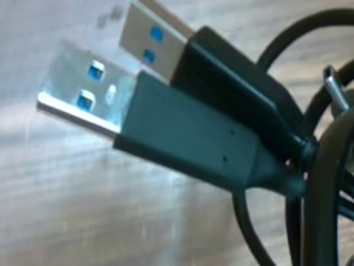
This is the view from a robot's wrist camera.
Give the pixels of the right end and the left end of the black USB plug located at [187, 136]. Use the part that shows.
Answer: [304, 188] and [46, 73]
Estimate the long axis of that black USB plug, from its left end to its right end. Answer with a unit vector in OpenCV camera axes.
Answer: [0.89, 0.37, 0.28]
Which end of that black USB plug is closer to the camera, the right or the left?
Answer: The left end
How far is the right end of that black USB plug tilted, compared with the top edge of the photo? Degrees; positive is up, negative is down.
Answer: -24
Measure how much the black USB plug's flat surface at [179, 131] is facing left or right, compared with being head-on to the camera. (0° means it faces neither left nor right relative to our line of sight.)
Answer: 20° right
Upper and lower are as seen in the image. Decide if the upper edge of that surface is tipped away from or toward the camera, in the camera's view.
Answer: Away from the camera
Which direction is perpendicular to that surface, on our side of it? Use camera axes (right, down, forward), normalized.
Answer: [0.33, -0.19, -0.93]
